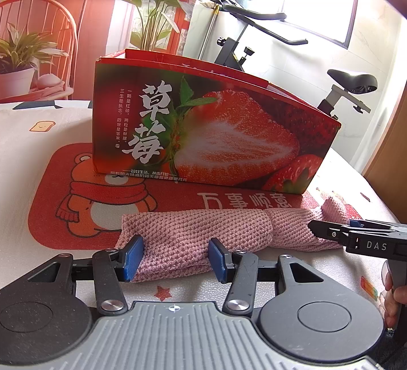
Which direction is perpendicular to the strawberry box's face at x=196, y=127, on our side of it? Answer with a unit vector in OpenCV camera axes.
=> (0.19, 0.62, -0.76)
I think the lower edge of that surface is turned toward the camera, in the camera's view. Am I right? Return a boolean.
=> False
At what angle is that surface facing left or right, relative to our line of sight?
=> 11° right
